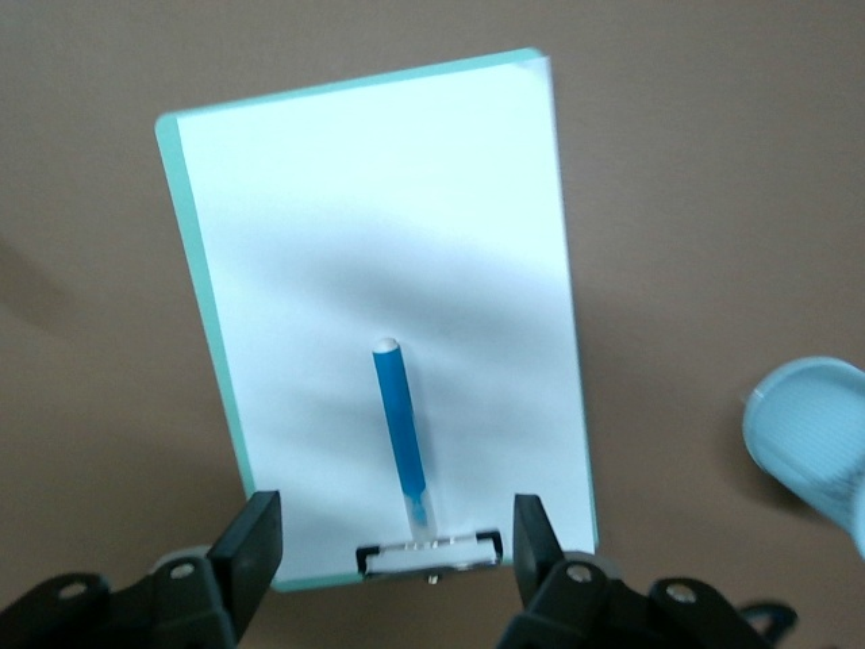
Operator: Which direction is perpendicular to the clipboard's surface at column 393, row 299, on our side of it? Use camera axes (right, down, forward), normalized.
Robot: [-0.03, 0.18, -0.98]
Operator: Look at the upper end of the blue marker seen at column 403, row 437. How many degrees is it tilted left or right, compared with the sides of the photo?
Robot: 12 deg left
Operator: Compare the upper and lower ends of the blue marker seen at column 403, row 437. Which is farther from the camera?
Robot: the lower end
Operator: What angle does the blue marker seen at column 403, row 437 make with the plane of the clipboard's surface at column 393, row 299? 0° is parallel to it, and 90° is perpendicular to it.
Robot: 5 deg
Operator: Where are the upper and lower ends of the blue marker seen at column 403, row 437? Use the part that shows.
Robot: column 383, row 339 and column 425, row 541
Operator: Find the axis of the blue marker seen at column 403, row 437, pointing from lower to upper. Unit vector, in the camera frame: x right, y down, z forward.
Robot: [-0.17, -0.95, -0.26]
